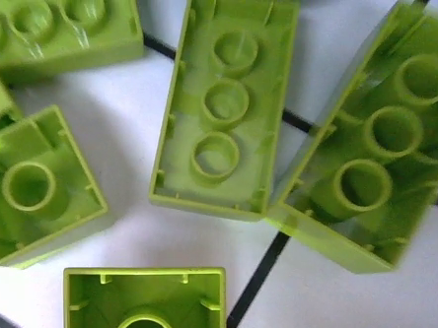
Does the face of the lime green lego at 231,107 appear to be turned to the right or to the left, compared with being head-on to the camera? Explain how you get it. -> Normal (right, down, forward): x=0.13, y=-0.25, z=-0.96
Result: to the right
